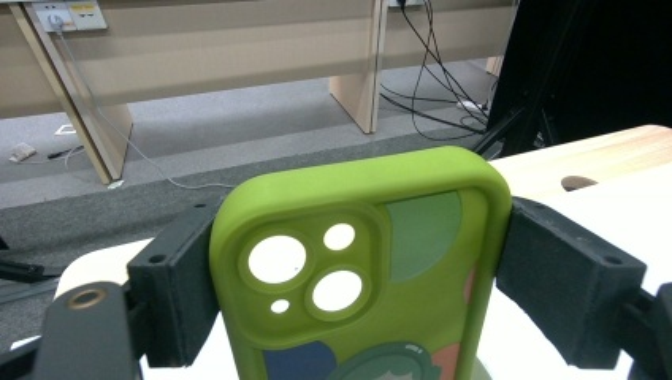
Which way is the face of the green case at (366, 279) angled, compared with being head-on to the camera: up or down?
down

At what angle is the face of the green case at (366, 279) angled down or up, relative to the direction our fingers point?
down by 4°

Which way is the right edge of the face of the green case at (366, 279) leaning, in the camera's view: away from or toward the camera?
away

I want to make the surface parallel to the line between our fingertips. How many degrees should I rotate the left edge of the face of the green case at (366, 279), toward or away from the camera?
turn it away from the camera by 12°

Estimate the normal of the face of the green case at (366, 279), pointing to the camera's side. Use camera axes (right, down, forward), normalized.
(0.21, 0.37, -0.91)

